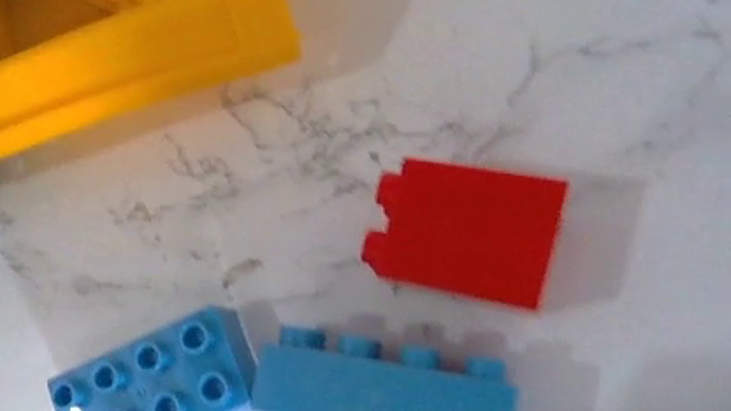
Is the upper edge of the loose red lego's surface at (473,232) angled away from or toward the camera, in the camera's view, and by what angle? 8° away
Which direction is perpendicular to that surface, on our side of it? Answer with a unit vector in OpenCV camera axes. (-0.16, -0.17, -0.97)
